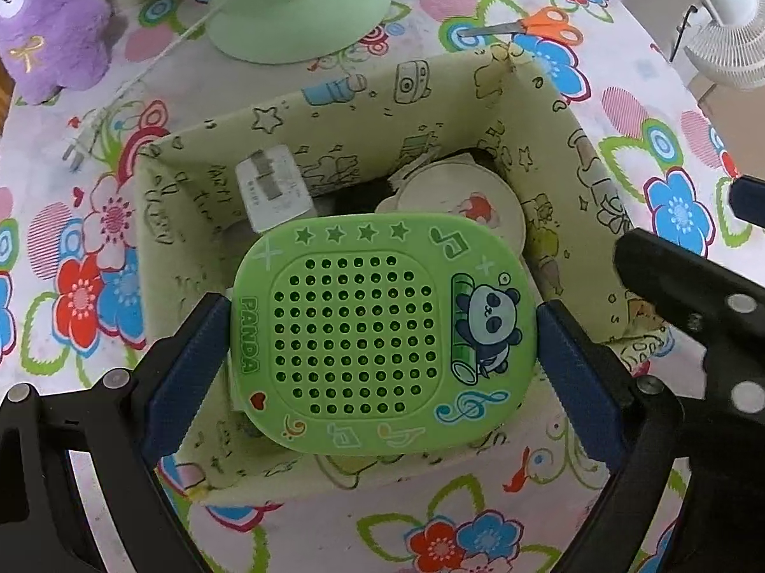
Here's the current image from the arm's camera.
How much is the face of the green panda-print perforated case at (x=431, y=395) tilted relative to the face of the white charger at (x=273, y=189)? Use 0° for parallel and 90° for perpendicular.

10°

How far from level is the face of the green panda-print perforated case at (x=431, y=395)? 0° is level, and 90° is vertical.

4°

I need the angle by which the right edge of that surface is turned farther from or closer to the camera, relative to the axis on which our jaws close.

1° closer

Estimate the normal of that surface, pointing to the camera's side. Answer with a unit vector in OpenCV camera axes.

(0.00, -0.12, -0.99)

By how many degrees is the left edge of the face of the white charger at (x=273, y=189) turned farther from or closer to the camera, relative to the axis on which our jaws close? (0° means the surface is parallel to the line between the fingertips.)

6° farther

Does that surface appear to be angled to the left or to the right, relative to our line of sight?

left

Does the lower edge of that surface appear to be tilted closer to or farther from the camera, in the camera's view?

closer

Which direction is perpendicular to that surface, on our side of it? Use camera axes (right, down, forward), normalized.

(-0.09, -0.28, -0.96)

